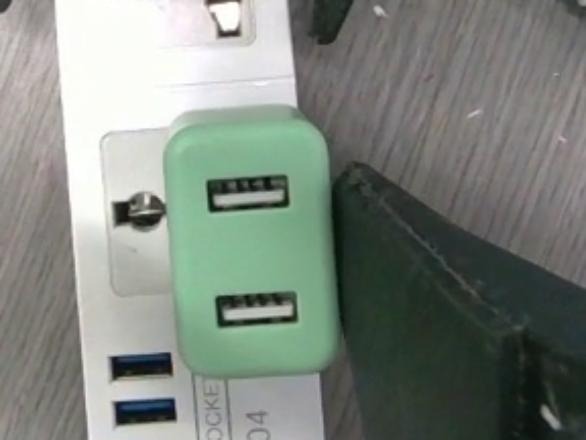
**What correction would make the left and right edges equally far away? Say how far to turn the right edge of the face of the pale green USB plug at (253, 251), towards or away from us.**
Turn it towards us by 3°.

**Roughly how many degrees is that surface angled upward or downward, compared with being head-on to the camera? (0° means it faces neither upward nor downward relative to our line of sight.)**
Downward by 11°.

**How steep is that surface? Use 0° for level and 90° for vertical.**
2°.

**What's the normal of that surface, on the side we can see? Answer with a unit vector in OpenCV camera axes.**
(0.09, 0.15, -0.98)

